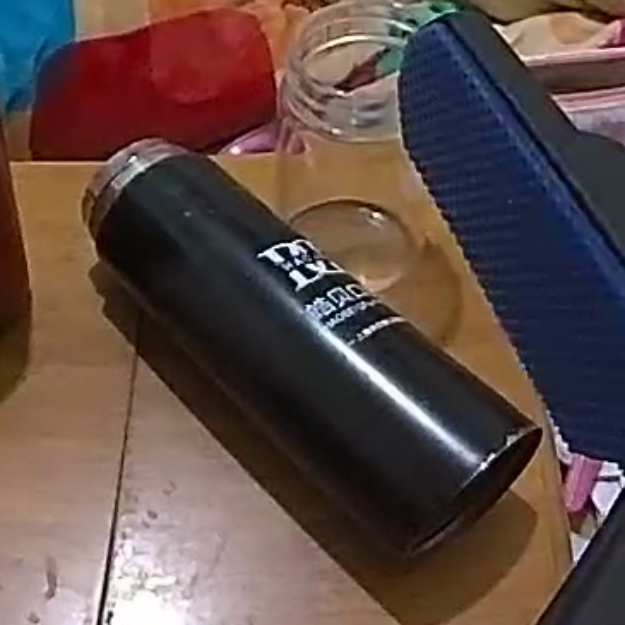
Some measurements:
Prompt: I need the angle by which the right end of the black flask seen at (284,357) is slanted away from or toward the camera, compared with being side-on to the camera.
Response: toward by 28 degrees

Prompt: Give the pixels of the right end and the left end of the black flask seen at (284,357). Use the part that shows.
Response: (473,527) and (97,175)

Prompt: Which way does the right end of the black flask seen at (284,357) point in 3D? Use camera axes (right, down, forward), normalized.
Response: (0.66, 0.61, -0.45)

